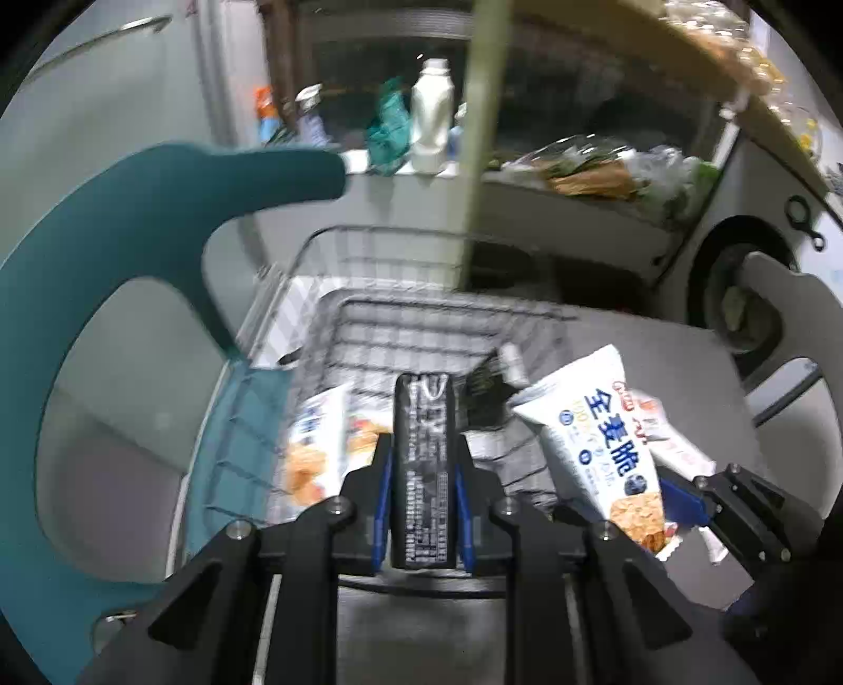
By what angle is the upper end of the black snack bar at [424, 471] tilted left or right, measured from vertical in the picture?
0°

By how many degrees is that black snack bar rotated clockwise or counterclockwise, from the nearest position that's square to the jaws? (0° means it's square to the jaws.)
1° counterclockwise

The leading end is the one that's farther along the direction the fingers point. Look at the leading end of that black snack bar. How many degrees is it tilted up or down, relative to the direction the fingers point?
60° up

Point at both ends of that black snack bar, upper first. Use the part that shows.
[423, 372] and [424, 569]

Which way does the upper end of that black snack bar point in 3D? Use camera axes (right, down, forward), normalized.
(-0.01, -0.95, 0.30)

